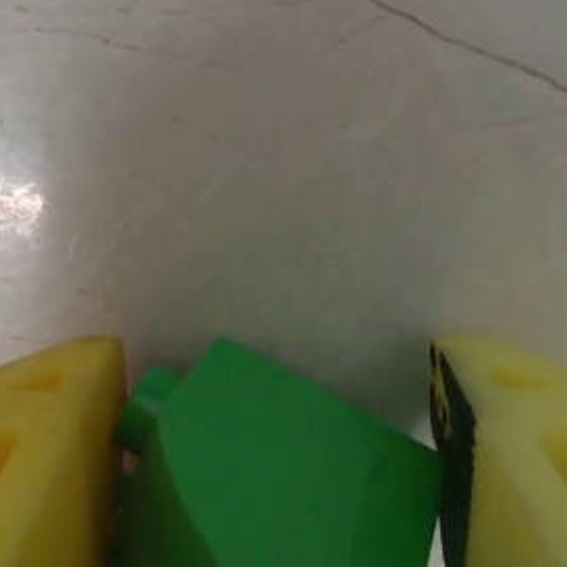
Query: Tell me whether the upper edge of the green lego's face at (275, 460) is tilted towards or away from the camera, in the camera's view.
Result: Away.
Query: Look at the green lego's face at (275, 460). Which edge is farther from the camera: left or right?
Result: Right.
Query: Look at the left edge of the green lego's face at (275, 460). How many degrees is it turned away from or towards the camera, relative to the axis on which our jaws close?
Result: 12° towards.
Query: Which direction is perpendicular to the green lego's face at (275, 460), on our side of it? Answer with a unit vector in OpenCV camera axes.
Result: [0.21, -0.79, -0.58]
